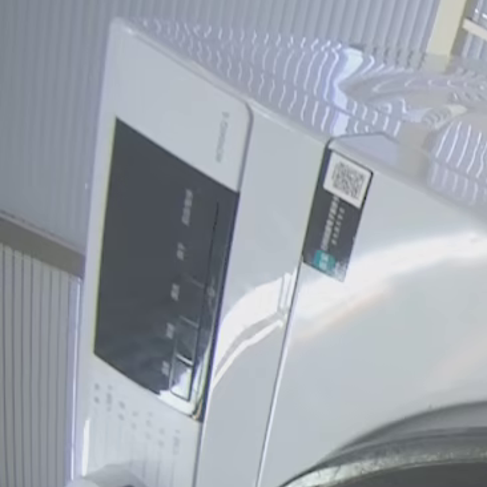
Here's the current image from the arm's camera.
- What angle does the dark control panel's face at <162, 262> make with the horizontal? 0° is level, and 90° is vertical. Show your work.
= Normal (right, down, forward): (-0.71, 0.17, -0.68)
Up: (-0.79, -0.38, 0.48)
Result: 80 degrees.
